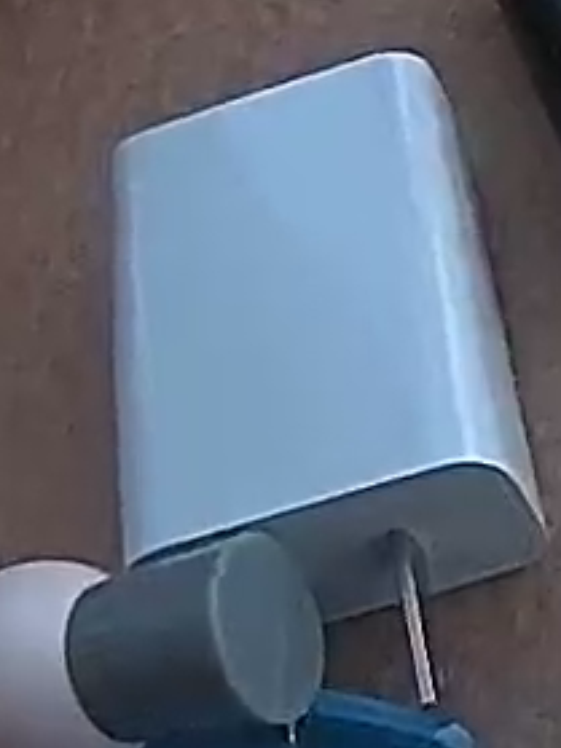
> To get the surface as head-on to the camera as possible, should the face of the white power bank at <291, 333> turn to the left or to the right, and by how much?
Turn it 23 degrees to the right.
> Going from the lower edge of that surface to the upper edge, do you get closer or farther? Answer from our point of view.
Farther.
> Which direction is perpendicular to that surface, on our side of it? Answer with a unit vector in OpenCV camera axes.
(-0.35, -0.46, -0.81)
